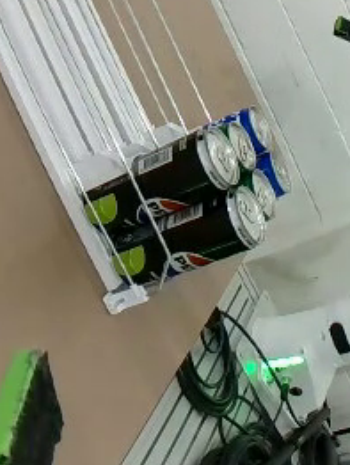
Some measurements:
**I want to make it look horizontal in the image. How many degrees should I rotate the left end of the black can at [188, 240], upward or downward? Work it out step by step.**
Ends: left [114, 267]; right [263, 212]
Result: Turn it upward by 20°

